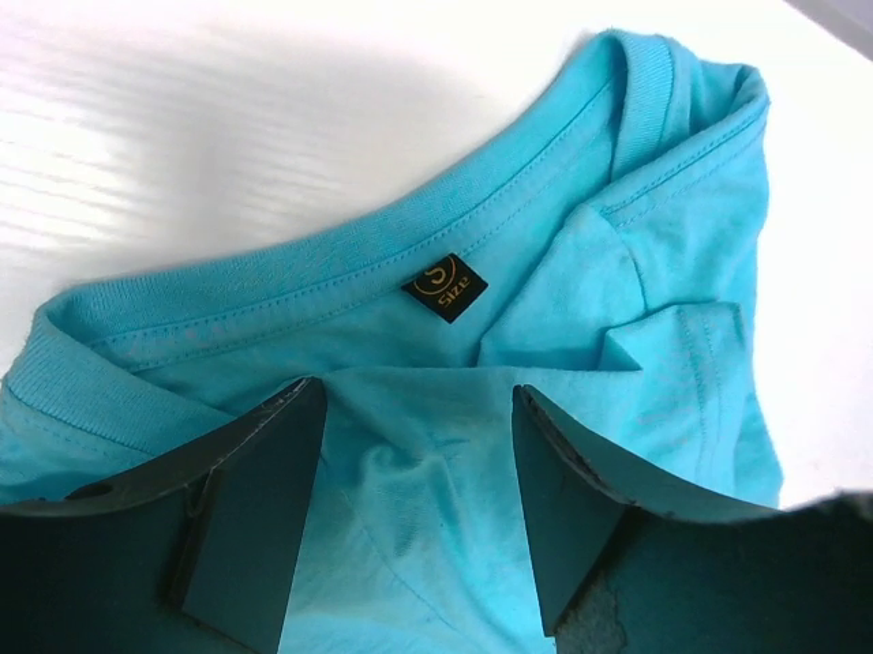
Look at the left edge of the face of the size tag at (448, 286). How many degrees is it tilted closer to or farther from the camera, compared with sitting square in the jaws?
closer to the camera by 17 deg
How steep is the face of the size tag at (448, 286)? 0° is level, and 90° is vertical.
7 deg
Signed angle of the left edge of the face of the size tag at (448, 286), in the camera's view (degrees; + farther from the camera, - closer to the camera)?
-18
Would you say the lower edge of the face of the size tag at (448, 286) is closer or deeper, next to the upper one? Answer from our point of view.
deeper
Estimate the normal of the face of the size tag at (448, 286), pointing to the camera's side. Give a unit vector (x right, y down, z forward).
(0.29, 0.28, -0.92)
